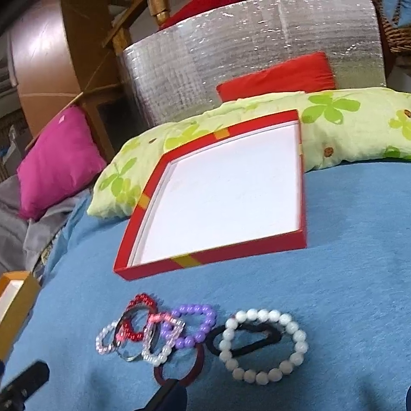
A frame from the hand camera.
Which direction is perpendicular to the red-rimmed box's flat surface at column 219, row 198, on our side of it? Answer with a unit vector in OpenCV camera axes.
(-0.48, -0.64, -0.60)
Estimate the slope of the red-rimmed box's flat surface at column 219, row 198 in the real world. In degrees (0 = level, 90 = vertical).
20 deg
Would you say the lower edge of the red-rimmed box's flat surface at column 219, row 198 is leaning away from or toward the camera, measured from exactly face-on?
toward
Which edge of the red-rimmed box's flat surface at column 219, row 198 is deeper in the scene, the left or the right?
left
